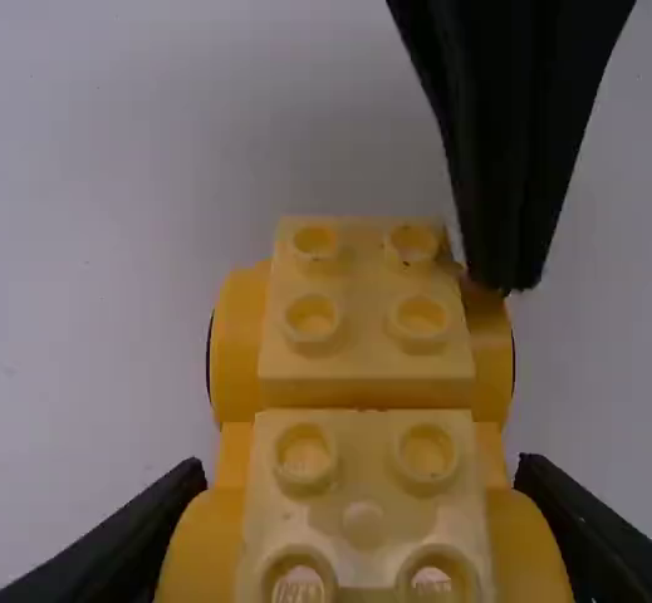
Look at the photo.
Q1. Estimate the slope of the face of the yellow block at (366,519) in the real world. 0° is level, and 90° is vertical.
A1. 2 degrees.

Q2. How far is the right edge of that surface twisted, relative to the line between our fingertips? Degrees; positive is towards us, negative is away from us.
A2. -3

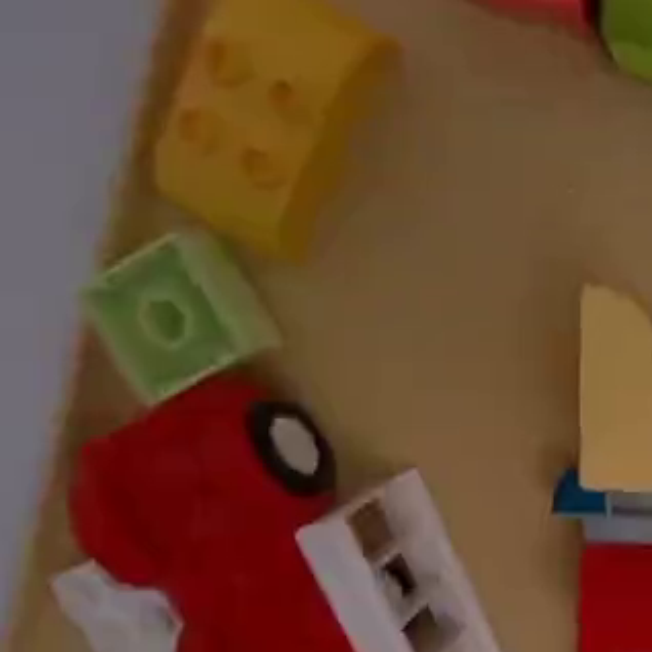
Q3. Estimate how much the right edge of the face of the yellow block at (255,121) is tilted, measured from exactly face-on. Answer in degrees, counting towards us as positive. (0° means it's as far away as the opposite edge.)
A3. 25

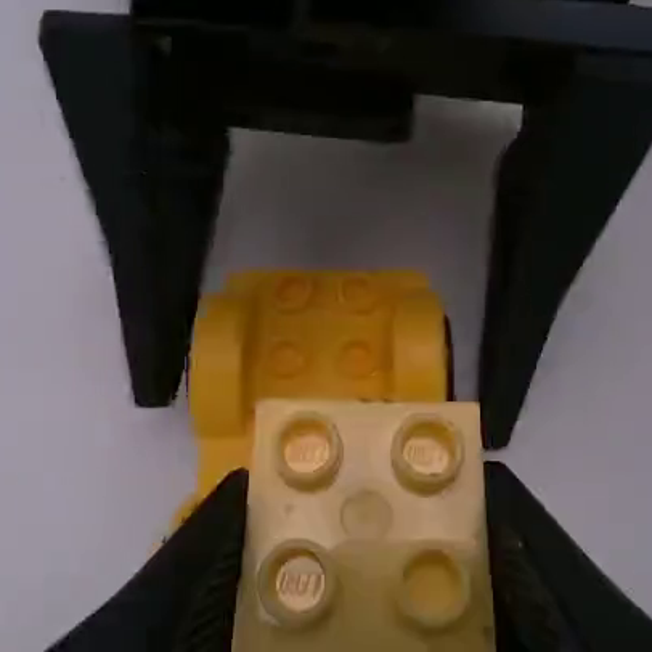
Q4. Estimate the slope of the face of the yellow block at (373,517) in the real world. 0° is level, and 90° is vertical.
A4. 3 degrees.

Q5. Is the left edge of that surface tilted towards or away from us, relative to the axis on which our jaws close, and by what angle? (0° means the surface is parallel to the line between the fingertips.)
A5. Away by 1 degree.

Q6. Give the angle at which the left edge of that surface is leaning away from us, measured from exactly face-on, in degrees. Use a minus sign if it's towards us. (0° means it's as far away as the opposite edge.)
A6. 0

